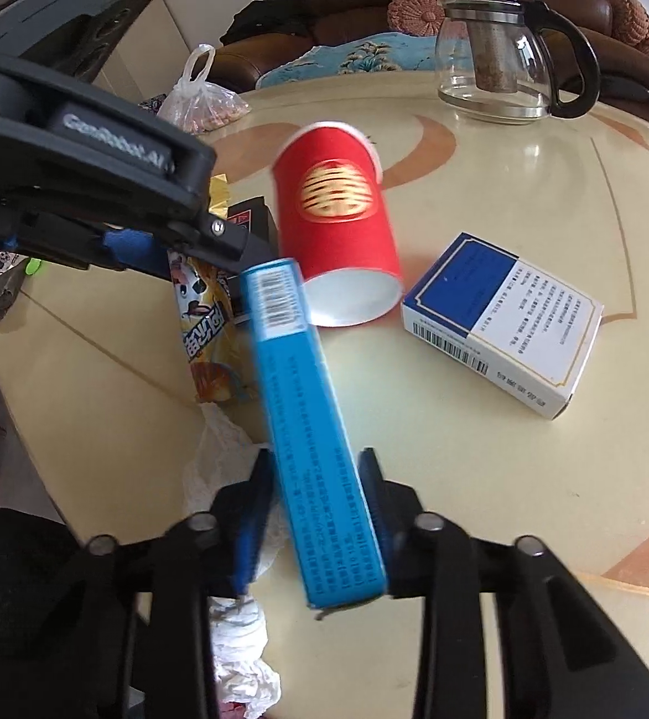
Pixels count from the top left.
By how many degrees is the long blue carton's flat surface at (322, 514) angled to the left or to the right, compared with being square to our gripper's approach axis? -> left by 13 degrees
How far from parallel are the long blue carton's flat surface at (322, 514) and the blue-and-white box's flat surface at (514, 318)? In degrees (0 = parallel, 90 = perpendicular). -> 6 degrees
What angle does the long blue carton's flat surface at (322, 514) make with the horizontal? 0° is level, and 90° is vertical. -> 6 degrees
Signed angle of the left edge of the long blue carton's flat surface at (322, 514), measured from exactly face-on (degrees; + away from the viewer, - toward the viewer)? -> 9
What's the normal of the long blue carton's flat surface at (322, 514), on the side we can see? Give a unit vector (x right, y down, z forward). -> [-0.15, -0.49, -0.86]
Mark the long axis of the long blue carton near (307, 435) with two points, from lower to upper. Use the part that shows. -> (350, 607) and (268, 261)
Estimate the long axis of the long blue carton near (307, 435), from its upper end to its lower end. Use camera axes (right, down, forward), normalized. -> [0.24, 0.85, -0.48]
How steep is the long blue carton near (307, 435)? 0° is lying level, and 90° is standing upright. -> 5 degrees
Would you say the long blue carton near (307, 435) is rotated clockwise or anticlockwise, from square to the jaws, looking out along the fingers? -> anticlockwise
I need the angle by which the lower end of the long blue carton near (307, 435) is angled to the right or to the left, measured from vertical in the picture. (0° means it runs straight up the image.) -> right by 13 degrees
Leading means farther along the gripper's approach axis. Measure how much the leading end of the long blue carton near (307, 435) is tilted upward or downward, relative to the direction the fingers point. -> up by 48 degrees
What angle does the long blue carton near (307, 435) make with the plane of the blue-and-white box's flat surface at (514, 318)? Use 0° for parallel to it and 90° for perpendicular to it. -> 4 degrees
